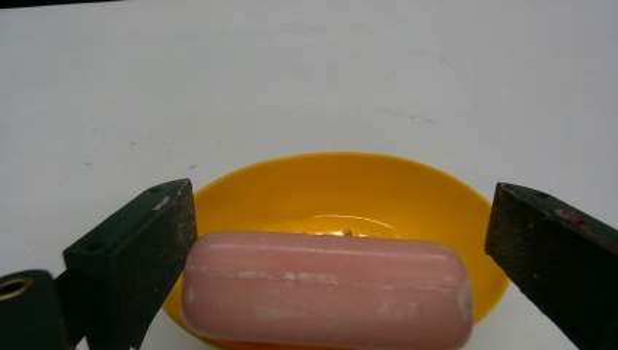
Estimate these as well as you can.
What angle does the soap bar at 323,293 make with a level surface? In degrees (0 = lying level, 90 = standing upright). 4 degrees
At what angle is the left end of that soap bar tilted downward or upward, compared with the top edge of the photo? Upward by 2 degrees
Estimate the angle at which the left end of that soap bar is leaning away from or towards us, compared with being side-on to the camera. 0 degrees
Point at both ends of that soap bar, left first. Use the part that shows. 181,286 and 472,298
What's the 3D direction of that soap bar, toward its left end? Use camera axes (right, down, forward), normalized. x=-1.00, y=-0.02, z=0.06
